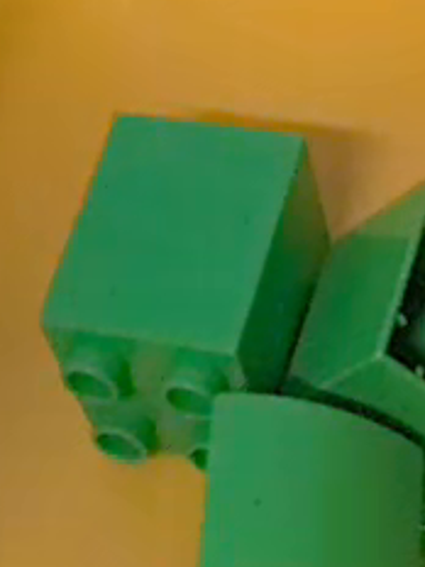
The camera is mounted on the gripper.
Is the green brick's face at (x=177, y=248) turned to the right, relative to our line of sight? No.
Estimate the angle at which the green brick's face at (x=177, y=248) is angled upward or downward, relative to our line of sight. Up by 38 degrees.
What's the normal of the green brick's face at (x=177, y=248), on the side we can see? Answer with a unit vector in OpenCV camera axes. [-0.24, -0.59, -0.78]
